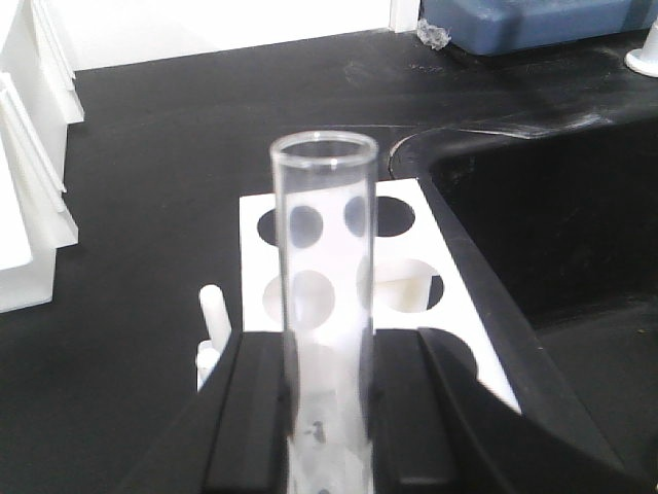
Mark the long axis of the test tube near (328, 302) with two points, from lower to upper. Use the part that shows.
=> (332, 493) and (325, 131)
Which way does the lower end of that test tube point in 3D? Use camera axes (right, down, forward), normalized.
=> x=0.02, y=0.93, z=0.37
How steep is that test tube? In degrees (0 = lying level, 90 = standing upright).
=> 65 deg
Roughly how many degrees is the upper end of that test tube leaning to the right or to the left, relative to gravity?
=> 1 deg right
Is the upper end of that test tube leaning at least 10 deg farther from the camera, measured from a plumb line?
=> Yep
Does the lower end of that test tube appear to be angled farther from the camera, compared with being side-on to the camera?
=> Yep
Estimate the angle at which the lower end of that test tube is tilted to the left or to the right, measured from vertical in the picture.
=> 1 deg right
